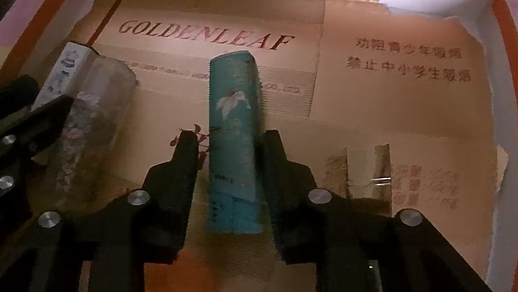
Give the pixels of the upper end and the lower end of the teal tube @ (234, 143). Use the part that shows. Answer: (235, 51) and (233, 234)
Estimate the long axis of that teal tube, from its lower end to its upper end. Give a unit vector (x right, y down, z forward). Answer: (-0.02, -0.97, 0.26)
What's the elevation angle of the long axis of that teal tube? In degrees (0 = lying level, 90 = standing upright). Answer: 5°
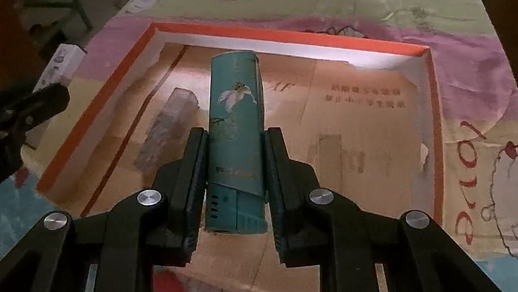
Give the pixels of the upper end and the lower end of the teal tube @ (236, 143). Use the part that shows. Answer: (235, 51) and (236, 234)
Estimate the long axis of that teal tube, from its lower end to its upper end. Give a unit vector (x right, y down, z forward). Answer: (-0.04, -0.93, 0.36)
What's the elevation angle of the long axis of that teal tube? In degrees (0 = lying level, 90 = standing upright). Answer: 10°
